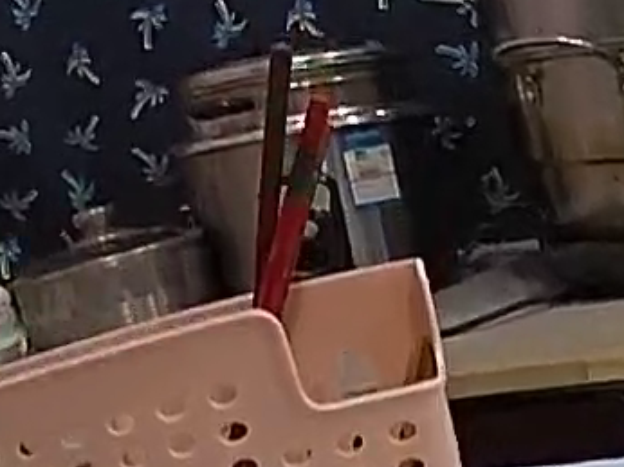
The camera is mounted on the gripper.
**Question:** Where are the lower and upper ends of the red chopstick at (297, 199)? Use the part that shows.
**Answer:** (269, 311) and (326, 89)

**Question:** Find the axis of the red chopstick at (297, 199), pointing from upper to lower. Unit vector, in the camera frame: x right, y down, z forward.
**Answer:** x=-0.23, y=0.97, z=0.11

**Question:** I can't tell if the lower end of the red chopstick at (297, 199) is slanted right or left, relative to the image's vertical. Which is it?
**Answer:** Left.

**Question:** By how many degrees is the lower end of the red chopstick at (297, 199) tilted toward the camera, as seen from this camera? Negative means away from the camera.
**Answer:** -5

